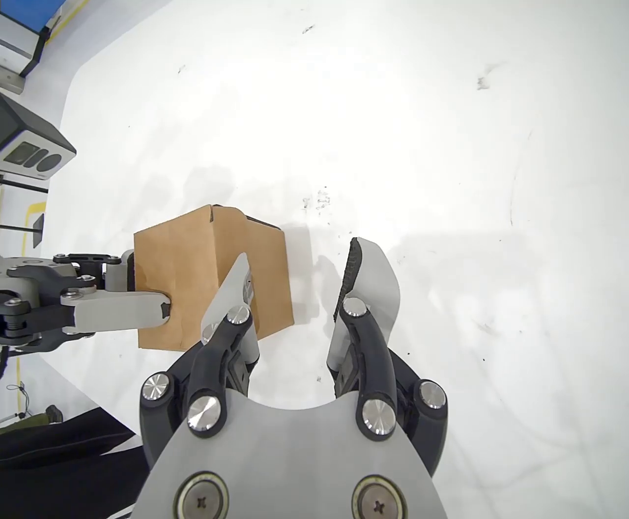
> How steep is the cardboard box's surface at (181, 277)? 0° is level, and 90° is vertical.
5 degrees
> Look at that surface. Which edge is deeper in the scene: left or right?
The left edge
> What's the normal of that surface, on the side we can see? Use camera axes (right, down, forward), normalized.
(-0.40, 0.03, -0.92)
